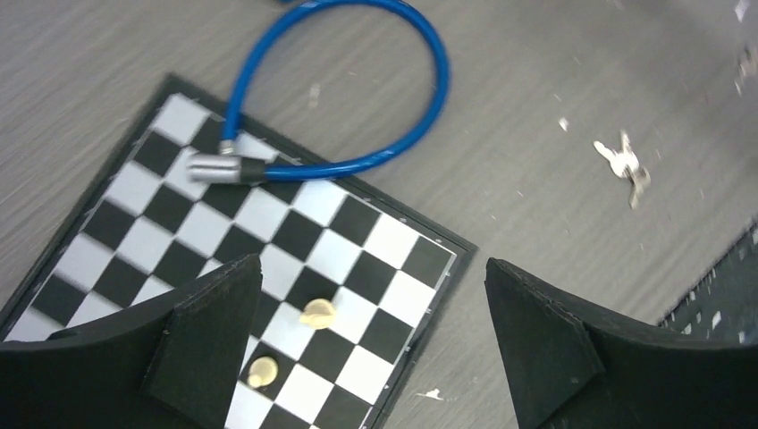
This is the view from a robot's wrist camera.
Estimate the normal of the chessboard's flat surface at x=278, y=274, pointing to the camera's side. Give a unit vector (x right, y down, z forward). (0.04, -0.13, -0.99)
